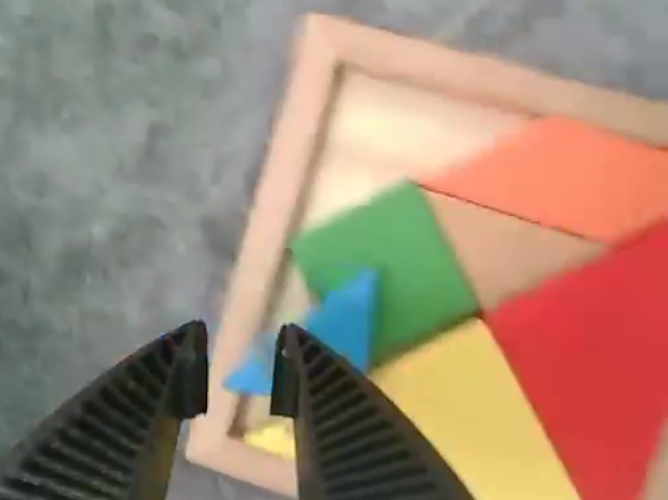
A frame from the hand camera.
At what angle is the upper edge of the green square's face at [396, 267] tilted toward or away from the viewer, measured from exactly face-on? toward by 5°
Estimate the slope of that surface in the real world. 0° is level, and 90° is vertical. 1°
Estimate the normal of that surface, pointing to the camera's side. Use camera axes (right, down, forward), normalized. [0.01, 0.06, -1.00]
